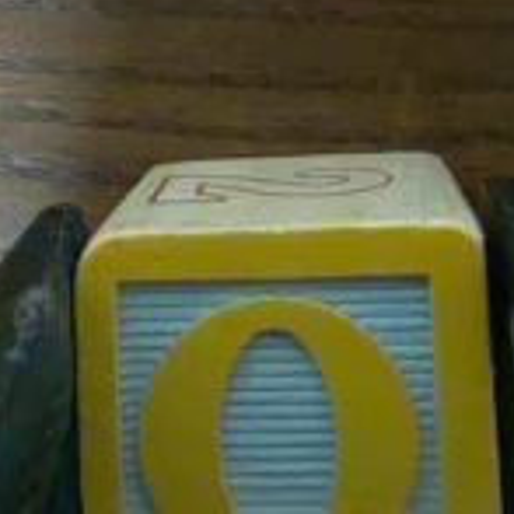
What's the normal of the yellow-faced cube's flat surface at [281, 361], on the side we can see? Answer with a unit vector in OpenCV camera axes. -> [-0.05, 0.27, -0.96]
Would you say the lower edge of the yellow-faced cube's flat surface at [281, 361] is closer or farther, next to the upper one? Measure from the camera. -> Farther.
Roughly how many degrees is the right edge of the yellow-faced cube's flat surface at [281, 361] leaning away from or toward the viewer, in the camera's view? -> 2° toward the viewer.
